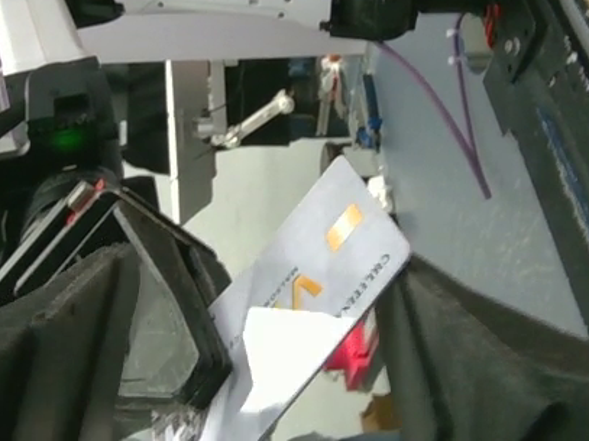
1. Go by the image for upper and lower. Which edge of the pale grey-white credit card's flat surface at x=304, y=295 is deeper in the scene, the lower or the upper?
the upper edge
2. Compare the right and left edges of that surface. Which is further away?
the left edge
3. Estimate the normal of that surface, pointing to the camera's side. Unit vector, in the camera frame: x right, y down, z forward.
x=-0.70, y=-0.45, z=-0.55
